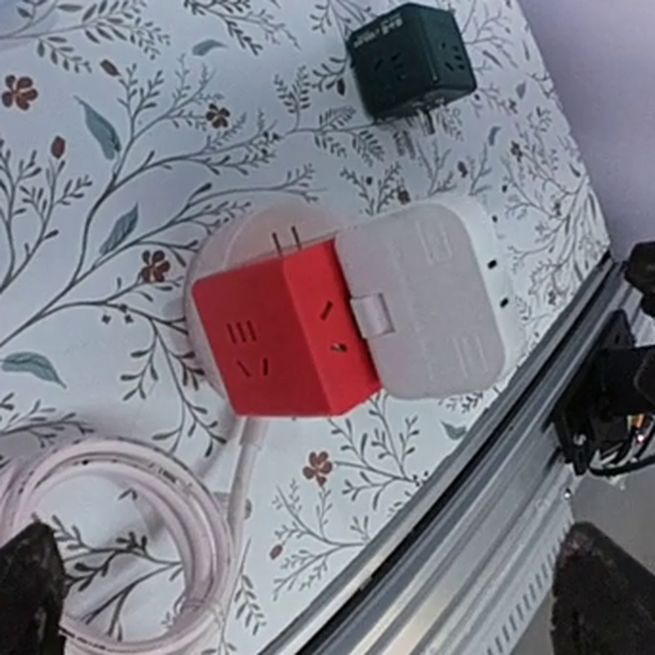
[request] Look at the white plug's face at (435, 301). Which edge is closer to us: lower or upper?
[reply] upper
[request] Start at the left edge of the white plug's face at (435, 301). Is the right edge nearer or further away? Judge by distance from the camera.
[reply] nearer
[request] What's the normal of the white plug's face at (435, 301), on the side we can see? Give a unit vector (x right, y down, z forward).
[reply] [-0.62, 0.33, -0.71]
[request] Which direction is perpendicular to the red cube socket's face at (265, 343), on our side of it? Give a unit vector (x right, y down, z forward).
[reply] [-0.65, 0.33, -0.69]
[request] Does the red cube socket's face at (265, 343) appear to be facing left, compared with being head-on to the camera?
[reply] yes
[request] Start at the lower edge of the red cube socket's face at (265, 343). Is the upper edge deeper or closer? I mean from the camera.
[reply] closer
